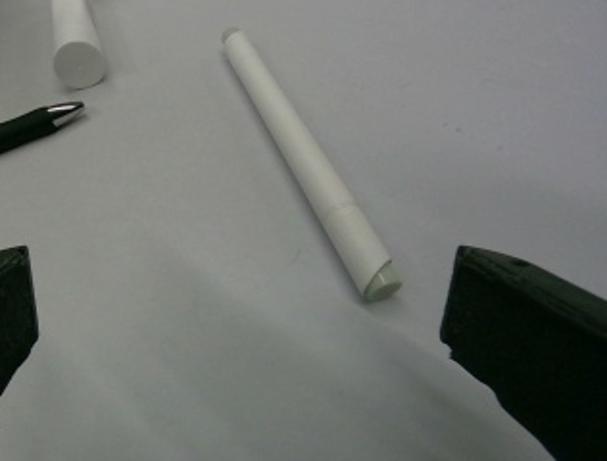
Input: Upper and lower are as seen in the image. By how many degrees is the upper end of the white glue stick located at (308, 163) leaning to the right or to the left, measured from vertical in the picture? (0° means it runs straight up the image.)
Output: to the left by 32°
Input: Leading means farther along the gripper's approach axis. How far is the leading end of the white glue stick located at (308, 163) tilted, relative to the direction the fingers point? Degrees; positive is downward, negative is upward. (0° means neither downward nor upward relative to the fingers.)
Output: -34
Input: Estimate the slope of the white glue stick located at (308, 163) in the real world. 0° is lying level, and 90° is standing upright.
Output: 1°
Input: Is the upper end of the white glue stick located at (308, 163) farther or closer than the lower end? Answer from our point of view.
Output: farther
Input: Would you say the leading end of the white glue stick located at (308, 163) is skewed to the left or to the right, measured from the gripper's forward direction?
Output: to the left
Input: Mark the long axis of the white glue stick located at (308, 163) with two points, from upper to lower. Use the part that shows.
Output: (226, 31) and (388, 295)
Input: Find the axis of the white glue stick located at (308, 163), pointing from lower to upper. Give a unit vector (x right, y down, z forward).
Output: [-0.39, -0.76, 0.52]
